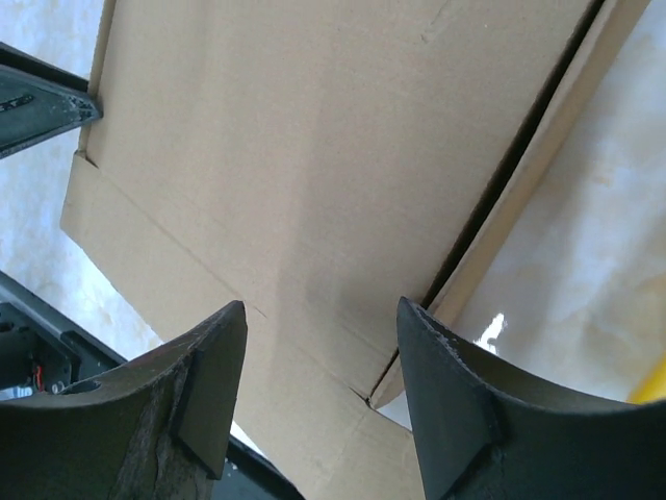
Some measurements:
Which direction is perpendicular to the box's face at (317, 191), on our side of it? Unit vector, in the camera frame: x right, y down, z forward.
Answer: [-0.57, 0.07, -0.82]
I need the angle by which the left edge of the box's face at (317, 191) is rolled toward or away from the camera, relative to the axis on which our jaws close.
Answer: Away by 35°
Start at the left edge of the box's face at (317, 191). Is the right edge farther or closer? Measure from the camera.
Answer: Closer
